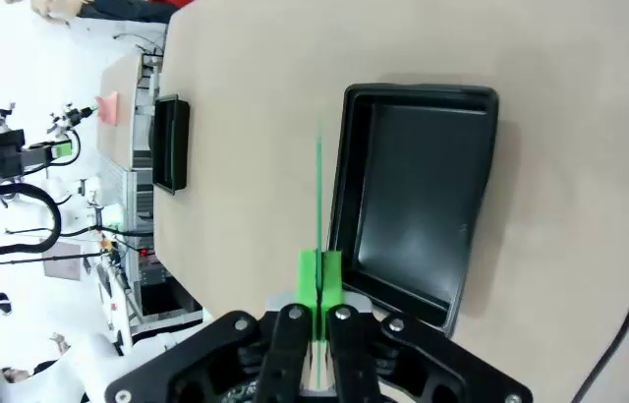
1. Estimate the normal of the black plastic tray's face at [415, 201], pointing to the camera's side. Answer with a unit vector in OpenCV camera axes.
(-0.72, 0.06, -0.69)
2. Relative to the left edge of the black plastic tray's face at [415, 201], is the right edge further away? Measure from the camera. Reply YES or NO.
NO
